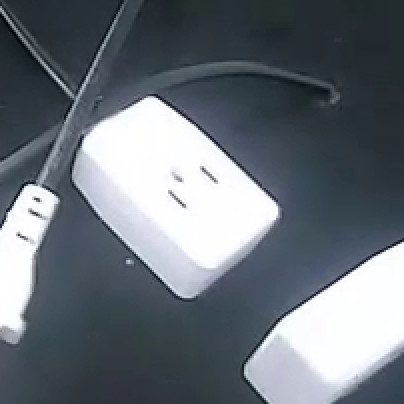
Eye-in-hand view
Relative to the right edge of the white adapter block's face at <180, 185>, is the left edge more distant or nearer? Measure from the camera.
Nearer.
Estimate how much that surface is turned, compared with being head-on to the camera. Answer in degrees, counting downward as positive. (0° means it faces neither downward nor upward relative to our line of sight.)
-33
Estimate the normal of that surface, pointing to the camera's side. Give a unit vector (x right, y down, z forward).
x=0.29, y=-0.51, z=-0.81
